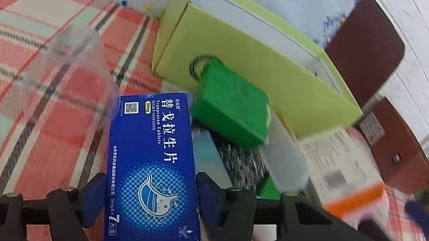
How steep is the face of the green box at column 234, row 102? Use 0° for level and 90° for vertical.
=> 2°.
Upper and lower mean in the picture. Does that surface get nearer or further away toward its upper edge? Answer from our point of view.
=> Further away.
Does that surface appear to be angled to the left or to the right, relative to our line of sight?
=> Right.
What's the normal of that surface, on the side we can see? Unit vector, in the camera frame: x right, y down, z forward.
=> x=0.52, y=-0.59, z=-0.62
